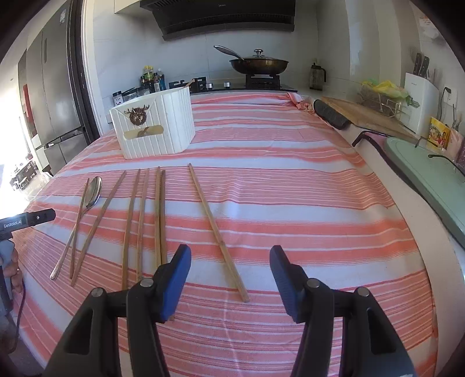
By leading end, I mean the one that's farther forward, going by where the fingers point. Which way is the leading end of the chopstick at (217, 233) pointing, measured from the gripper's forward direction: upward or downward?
Upward

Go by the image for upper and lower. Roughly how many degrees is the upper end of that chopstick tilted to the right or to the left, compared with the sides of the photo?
23° to the left

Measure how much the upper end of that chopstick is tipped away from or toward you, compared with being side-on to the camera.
47° away from me

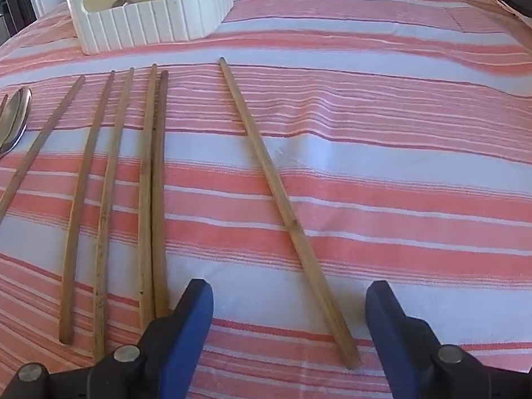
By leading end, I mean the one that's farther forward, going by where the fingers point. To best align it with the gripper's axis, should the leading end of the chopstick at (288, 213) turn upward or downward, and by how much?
Turn it 33° downward

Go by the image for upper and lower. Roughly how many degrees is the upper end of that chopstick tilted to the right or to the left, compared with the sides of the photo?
24° to the left

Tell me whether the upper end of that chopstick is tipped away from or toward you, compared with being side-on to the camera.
Away from me

